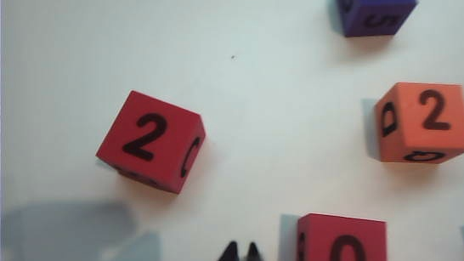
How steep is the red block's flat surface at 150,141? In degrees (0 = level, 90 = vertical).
1 deg
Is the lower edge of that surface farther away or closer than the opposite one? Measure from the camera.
closer
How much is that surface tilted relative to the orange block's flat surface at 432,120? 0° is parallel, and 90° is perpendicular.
1 deg
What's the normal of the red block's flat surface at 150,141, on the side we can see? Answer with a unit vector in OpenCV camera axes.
(0.00, -0.30, -0.95)
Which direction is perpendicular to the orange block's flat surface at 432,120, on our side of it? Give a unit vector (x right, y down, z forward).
(-0.02, -0.31, -0.95)
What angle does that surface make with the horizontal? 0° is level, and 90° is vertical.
1 deg
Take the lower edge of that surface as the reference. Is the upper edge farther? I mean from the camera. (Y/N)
Y
